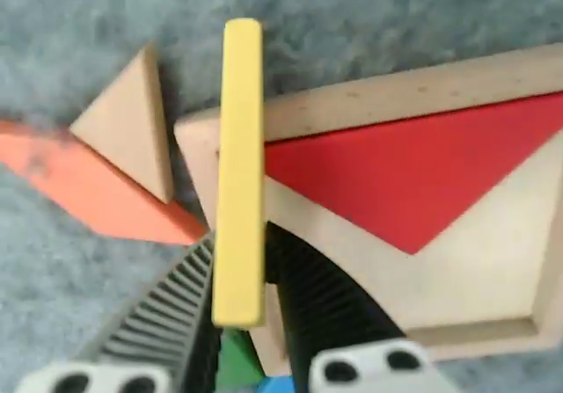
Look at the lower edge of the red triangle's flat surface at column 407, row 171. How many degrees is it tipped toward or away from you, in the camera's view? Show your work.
Normal (right, down, forward): (0.00, 0.57, -0.82)
Result: away by 32 degrees

